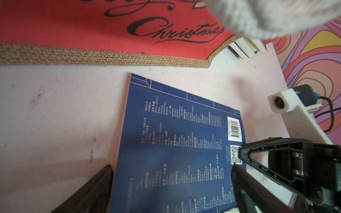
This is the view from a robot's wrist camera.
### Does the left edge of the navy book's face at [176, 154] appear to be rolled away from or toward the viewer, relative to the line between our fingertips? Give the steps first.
Normal (right, down, forward): [0.56, -0.24, -0.79]
Line between the fingertips: [1.00, 0.00, -0.01]
Result: toward

